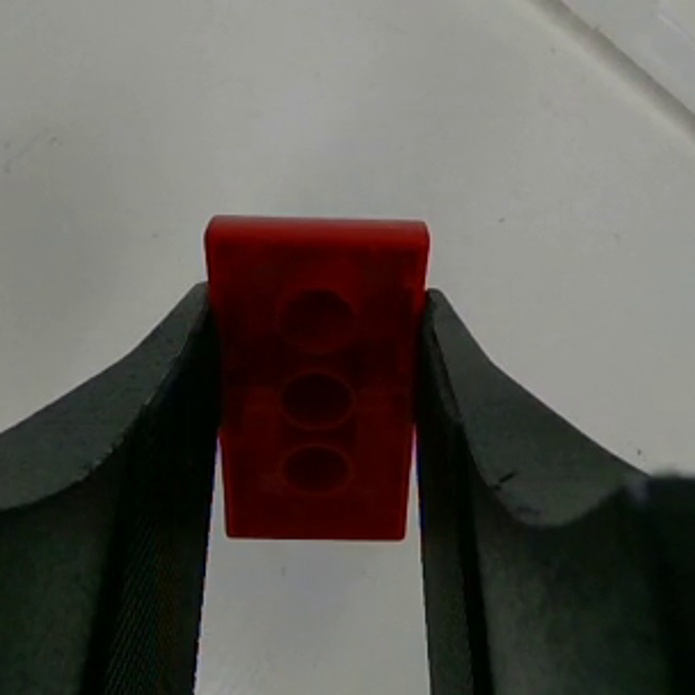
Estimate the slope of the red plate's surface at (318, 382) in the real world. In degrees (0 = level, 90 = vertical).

45 degrees

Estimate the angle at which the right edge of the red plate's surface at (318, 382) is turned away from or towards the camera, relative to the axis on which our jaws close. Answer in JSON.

{"direction": "away", "degrees": 2}

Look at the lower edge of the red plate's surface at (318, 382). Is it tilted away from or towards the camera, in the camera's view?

away

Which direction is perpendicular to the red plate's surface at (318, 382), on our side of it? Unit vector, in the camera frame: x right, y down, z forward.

x=0.01, y=0.54, z=-0.84

